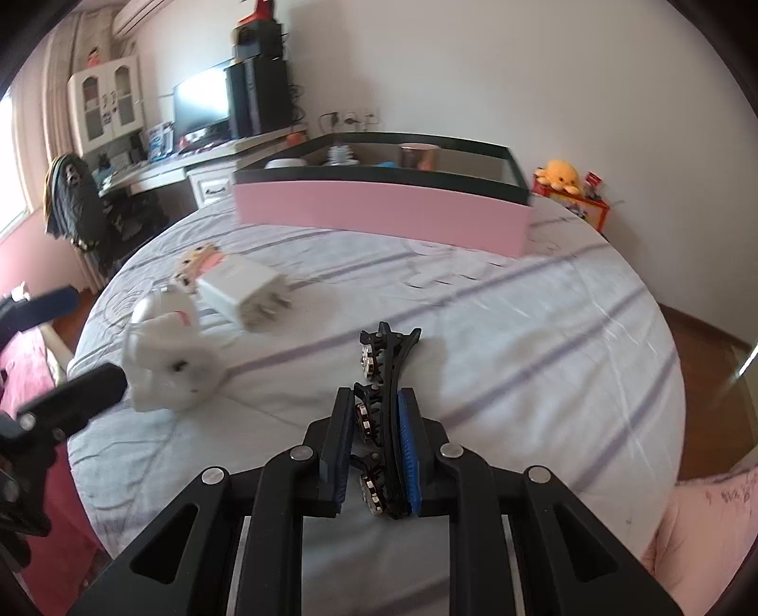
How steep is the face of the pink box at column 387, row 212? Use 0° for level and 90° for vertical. 88 degrees
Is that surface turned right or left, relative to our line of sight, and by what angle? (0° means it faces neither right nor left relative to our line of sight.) left by 18 degrees
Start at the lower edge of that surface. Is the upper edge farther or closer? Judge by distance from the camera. closer
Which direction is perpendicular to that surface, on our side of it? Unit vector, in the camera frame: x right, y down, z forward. x=-0.32, y=0.60, z=-0.74
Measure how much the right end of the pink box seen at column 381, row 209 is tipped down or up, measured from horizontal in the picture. down by 6 degrees
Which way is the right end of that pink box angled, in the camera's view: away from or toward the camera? toward
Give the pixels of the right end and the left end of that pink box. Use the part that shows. column 527, row 235 and column 232, row 204
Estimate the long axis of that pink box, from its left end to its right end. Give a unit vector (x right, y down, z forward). x=0.95, y=0.20, z=-0.26
